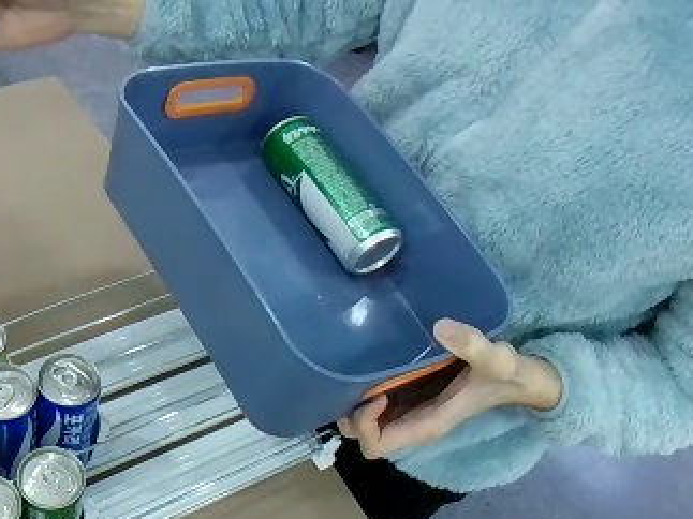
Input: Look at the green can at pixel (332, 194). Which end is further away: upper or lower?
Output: the upper end
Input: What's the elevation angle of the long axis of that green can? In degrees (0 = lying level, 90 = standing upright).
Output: 1 degree
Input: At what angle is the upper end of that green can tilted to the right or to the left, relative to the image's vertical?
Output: to the left by 39 degrees
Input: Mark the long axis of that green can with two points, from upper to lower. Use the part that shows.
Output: (275, 127) and (387, 264)
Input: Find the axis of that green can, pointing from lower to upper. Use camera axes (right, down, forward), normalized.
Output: x=-0.55, y=-0.74, z=0.39
